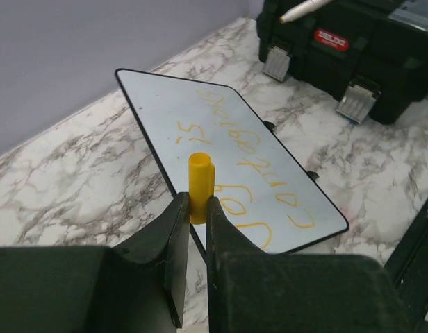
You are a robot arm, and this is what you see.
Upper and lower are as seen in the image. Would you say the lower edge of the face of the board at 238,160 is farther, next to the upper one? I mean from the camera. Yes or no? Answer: no
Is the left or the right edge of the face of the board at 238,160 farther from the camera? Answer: right
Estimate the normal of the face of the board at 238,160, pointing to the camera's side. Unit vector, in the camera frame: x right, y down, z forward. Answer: (0.42, -0.69, -0.59)
